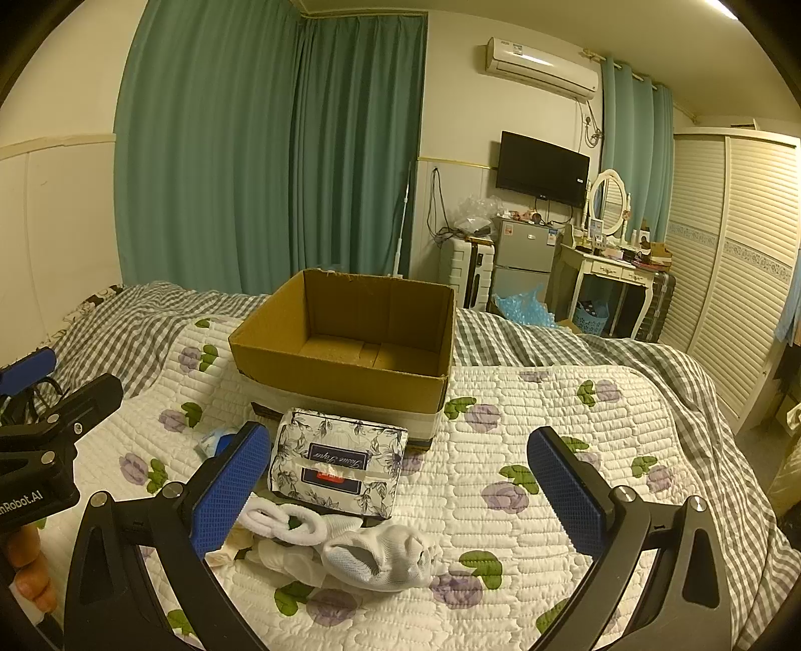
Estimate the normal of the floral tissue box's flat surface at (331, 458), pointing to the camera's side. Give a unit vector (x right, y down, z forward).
[0.00, -0.51, -0.86]

